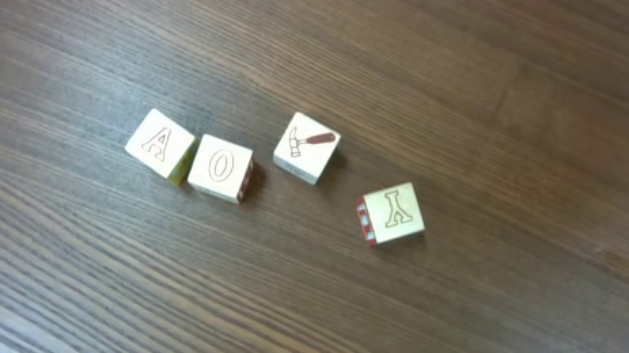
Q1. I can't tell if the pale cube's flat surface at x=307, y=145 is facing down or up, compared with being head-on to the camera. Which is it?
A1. up

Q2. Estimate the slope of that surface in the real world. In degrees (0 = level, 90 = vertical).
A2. 1 degree

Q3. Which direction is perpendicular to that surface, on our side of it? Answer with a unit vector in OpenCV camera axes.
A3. (0.07, -0.17, -0.98)

